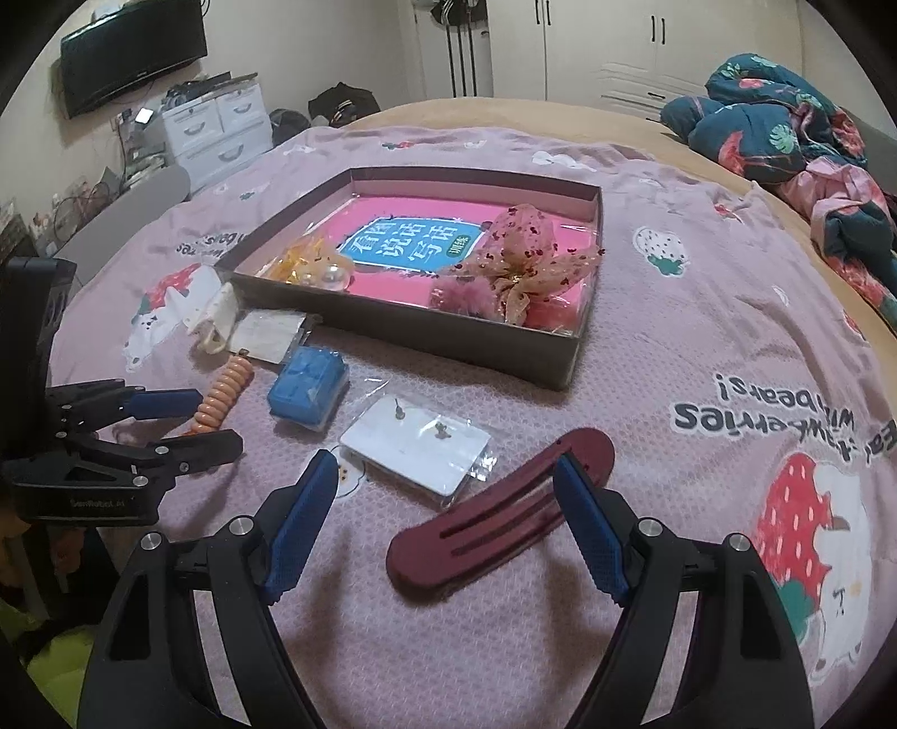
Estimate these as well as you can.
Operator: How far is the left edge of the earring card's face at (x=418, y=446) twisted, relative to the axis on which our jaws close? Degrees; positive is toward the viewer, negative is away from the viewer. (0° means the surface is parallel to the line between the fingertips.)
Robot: -3
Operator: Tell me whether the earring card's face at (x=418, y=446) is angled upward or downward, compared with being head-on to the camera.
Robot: upward
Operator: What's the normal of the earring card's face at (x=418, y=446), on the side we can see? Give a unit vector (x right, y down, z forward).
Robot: x=-0.05, y=-0.81, z=-0.59
